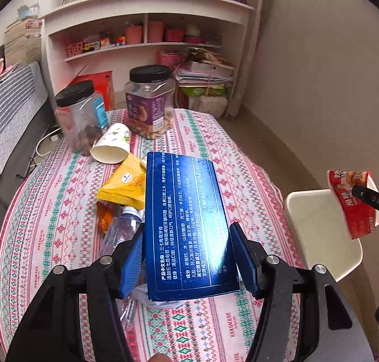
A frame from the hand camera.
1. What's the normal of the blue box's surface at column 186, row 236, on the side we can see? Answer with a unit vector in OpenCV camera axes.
[0.18, -0.60, -0.78]
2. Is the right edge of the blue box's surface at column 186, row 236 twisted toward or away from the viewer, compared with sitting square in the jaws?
Away from the viewer
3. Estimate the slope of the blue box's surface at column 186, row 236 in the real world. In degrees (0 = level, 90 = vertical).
6°
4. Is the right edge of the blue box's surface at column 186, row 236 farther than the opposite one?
Yep
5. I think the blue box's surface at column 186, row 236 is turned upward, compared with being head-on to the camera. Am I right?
Yep
